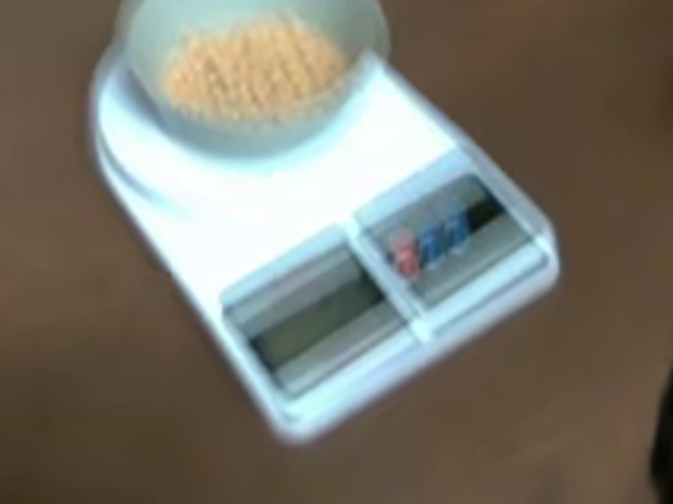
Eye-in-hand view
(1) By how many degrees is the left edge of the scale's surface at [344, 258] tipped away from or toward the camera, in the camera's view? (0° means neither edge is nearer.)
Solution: toward by 9°
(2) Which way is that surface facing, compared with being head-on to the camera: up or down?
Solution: up
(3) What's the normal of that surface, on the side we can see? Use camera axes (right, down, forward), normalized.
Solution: (0.13, -0.47, -0.87)
